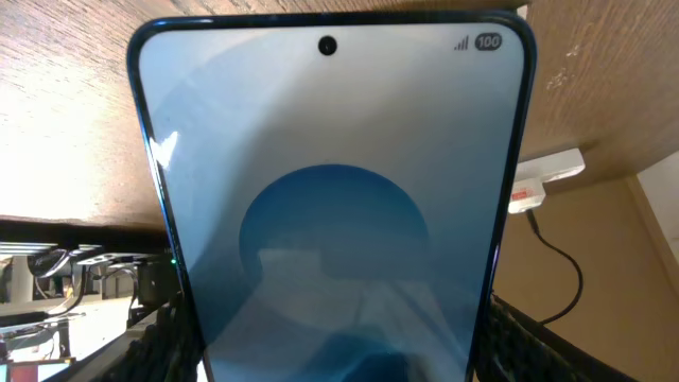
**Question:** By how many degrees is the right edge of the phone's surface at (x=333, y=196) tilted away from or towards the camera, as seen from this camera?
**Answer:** Towards the camera by 2 deg

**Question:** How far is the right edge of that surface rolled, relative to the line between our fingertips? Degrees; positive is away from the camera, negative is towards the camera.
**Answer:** -1

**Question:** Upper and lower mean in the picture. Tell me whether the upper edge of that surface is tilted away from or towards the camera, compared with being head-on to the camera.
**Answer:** Towards the camera

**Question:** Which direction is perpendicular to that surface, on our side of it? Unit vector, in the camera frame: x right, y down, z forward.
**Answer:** x=-0.02, y=0.37, z=-0.93

